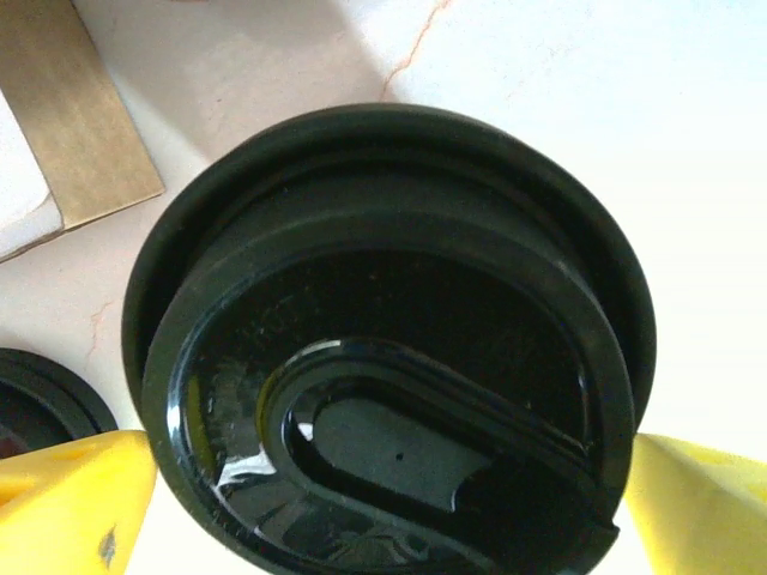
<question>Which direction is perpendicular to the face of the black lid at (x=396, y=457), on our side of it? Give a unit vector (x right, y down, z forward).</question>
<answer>x=-0.07, y=0.36, z=-0.93</answer>
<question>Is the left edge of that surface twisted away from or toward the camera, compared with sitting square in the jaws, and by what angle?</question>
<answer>4 degrees away</answer>
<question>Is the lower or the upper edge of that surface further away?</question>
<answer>Lower</answer>
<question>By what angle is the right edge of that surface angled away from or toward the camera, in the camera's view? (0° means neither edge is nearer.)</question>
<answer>4 degrees toward</answer>
